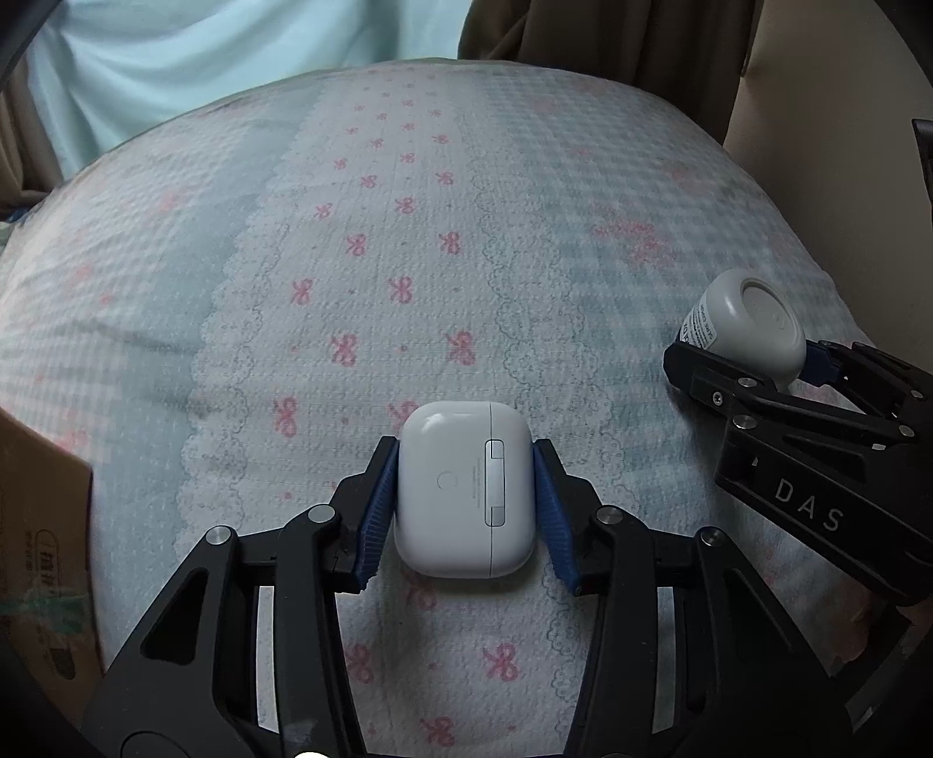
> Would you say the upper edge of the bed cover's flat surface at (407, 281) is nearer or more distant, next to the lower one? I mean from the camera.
more distant
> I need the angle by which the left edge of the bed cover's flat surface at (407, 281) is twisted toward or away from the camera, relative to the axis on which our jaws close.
toward by 1°
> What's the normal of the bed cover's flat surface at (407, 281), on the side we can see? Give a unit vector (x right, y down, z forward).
(0.04, -0.44, -0.90)
